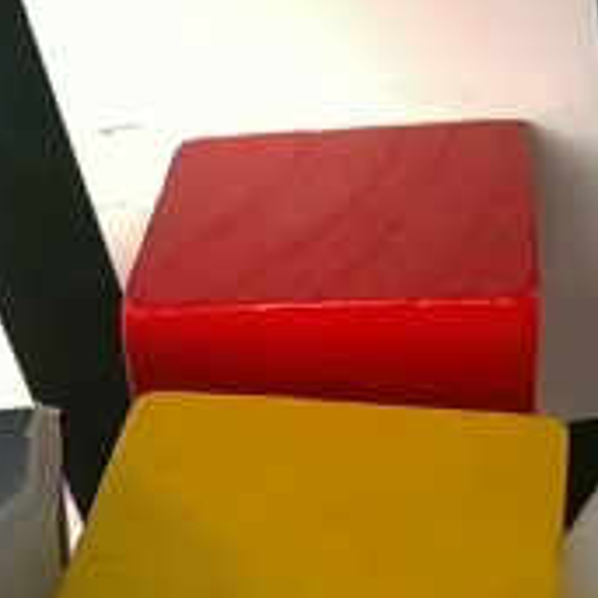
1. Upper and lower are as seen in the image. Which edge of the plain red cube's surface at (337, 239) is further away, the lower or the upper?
Upper
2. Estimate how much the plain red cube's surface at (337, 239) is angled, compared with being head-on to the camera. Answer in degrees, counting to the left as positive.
7
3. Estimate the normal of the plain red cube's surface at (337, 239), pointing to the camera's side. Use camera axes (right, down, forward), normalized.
x=-0.07, y=-0.85, z=-0.51
